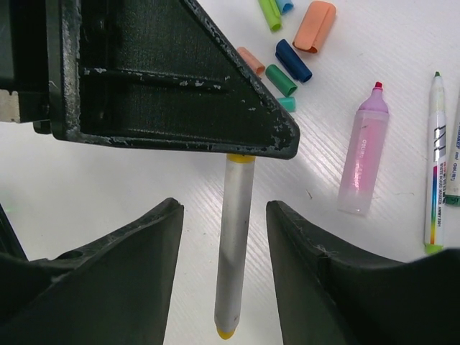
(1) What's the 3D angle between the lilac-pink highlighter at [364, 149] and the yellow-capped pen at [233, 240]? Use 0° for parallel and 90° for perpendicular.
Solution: 21°
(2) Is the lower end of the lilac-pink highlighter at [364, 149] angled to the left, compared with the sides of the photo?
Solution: yes
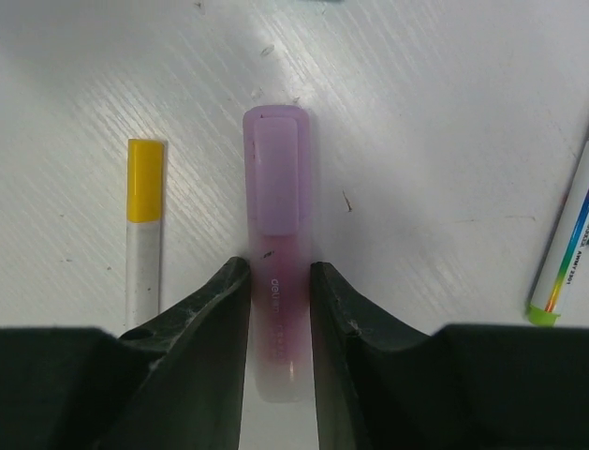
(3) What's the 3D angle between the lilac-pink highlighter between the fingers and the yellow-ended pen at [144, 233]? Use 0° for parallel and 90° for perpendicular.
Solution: 9°
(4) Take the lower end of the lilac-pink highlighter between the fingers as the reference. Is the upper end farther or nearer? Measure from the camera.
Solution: nearer
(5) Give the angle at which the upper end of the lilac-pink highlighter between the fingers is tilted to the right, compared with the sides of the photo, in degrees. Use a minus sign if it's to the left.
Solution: 0
